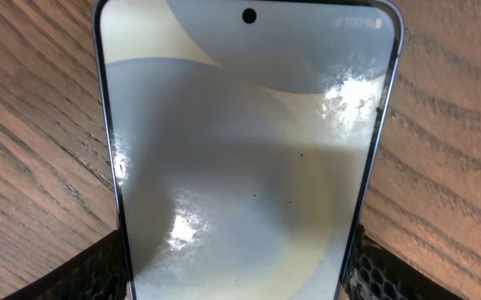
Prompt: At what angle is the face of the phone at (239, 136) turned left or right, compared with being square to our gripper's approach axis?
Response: 1° left

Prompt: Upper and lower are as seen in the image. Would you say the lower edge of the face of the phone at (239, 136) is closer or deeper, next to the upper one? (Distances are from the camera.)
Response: deeper

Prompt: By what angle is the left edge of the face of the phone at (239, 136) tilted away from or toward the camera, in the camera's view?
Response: 2° away

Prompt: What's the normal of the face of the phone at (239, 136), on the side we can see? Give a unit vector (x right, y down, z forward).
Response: x=-0.03, y=0.35, z=-0.94

